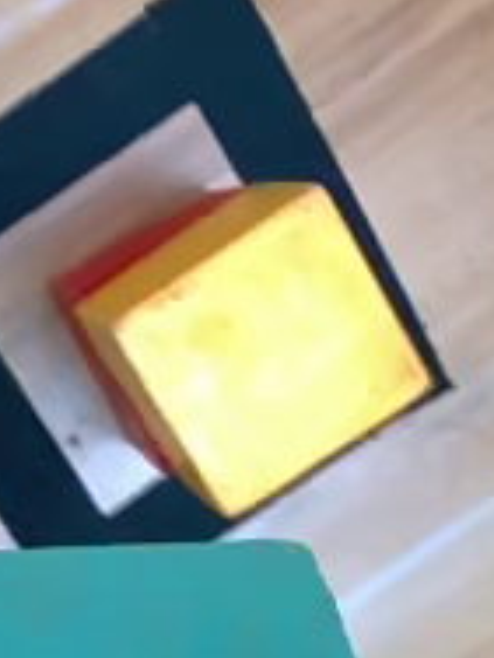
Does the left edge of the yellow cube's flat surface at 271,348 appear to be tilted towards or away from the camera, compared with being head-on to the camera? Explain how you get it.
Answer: Normal (right, down, forward): (0.25, 0.06, -0.97)
Result: towards
